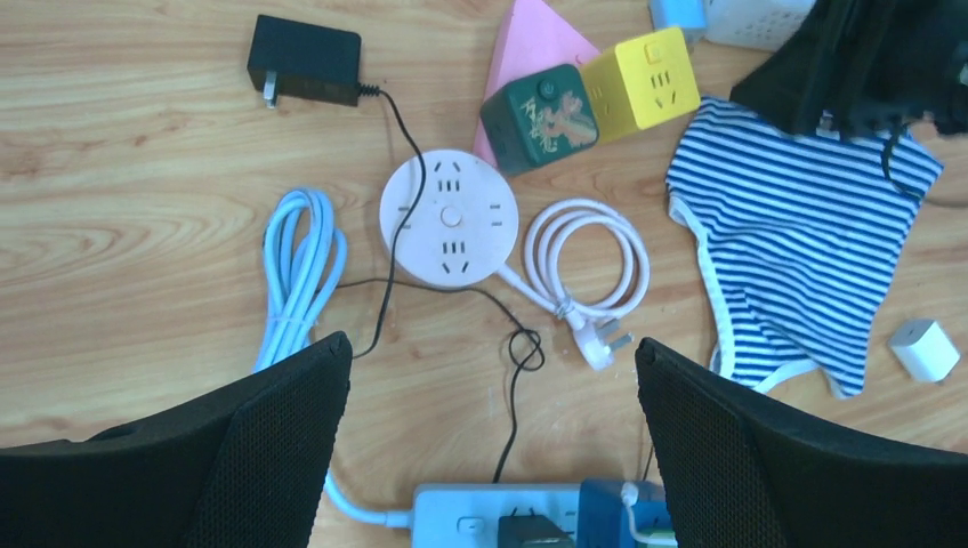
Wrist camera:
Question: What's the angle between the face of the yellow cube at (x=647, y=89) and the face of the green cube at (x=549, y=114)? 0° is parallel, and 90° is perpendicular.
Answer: 2°

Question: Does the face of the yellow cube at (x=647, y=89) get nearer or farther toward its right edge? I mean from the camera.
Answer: Farther

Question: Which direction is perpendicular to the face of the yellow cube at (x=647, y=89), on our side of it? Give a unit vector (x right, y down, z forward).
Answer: x=0.33, y=0.07, z=-0.94

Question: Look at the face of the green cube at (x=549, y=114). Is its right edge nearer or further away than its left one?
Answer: Further away

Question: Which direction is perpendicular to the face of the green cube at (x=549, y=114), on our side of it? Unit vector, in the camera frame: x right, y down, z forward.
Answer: x=0.30, y=0.04, z=-0.95

